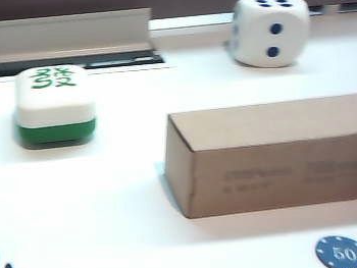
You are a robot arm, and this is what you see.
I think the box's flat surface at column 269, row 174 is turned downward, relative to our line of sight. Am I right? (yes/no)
yes

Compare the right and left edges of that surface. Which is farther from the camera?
the right edge

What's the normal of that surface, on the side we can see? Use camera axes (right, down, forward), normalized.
(0.32, 0.48, -0.81)

